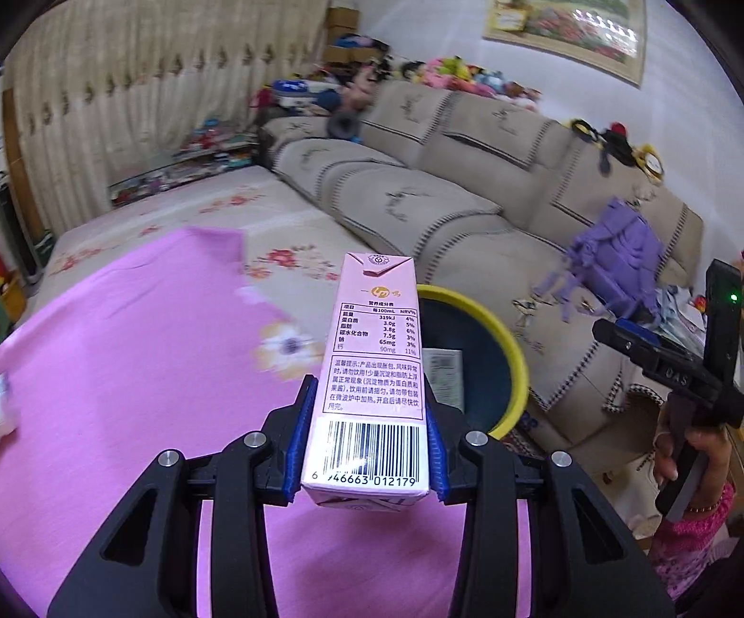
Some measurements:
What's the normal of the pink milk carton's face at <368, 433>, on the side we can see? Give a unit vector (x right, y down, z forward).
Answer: x=0.05, y=-0.84, z=-0.54
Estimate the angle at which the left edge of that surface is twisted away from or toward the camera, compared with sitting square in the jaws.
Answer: Toward the camera by 1°.
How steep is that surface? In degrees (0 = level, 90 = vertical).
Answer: 15°.
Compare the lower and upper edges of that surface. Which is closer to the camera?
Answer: The lower edge.
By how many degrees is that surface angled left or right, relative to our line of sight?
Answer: Right by 3°.
